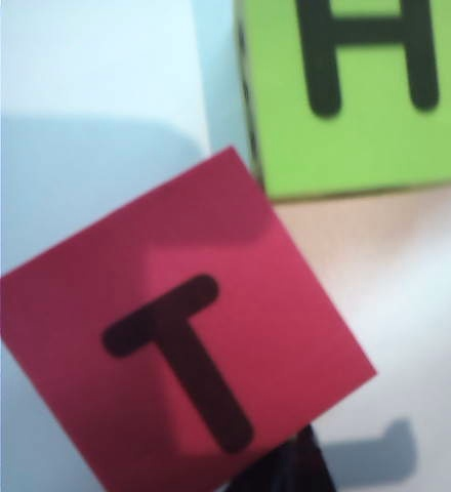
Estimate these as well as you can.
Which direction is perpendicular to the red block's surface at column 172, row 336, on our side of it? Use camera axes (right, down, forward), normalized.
x=-0.02, y=-0.01, z=-1.00
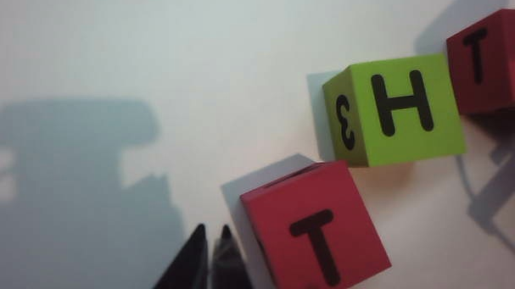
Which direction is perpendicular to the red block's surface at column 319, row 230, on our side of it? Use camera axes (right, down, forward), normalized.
x=0.11, y=-0.06, z=-0.99
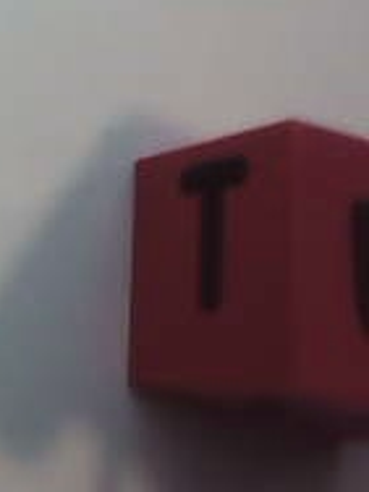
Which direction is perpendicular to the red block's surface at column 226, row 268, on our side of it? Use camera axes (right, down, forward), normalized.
x=-0.80, y=-0.19, z=-0.57
